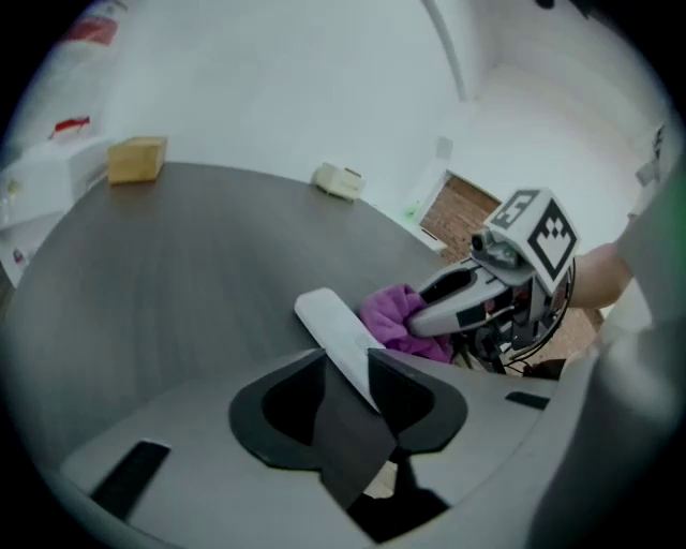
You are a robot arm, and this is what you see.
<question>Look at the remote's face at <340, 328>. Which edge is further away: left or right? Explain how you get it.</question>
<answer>Normal (right, down, forward): (0.28, -0.71, -0.65)
Result: right</answer>
